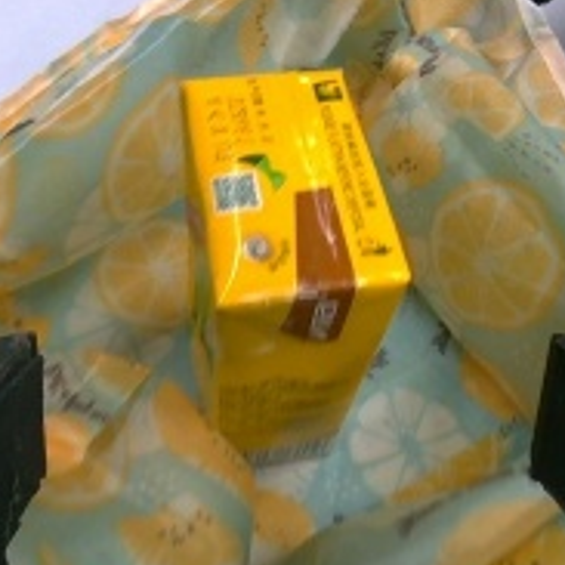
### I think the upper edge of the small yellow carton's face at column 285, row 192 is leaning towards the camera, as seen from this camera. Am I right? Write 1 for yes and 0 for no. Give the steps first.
Normal (right, down, forward): [0.12, -0.53, -0.84]
Result: 0

